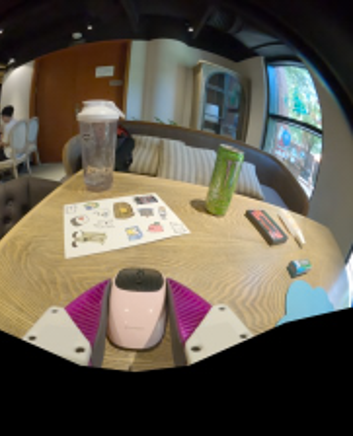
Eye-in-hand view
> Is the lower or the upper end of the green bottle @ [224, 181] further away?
the lower end
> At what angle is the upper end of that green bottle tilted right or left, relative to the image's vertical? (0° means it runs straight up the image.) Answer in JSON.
{"direction": "right", "degrees": 15}
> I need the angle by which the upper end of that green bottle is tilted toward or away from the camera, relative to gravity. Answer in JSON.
{"direction": "away", "degrees": 1}
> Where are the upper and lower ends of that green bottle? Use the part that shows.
[232, 147] and [214, 214]
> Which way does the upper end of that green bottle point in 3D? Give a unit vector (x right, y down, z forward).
x=0.20, y=-0.83, z=-0.53
